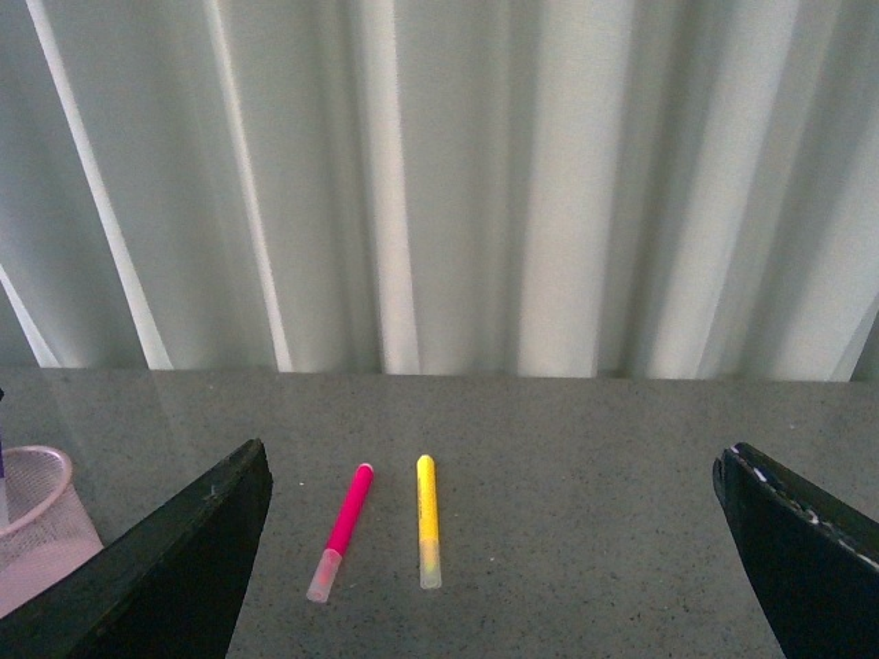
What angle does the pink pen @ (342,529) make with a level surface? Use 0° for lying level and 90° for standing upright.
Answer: 0°
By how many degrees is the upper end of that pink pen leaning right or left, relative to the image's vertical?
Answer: right by 22°
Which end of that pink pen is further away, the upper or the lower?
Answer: upper
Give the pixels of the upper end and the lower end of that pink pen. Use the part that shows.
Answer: (368,463) and (314,601)
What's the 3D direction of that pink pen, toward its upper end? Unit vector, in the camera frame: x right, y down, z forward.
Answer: (0.16, -0.46, 0.87)
